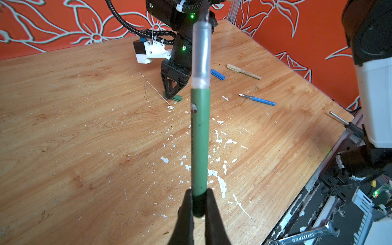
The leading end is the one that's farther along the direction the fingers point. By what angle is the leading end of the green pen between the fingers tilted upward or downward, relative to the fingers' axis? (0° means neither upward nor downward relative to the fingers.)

70° up.

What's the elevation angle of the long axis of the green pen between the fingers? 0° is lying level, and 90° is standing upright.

41°.

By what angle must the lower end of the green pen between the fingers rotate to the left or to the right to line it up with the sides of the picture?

Turn it 1° right.

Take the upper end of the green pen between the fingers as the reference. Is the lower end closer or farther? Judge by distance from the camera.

Farther.

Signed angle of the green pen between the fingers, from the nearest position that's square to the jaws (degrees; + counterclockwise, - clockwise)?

-1

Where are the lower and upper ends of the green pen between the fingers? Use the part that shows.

[199, 217] and [202, 13]

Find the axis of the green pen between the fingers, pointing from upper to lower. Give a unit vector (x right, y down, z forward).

x=-0.01, y=0.99, z=0.15

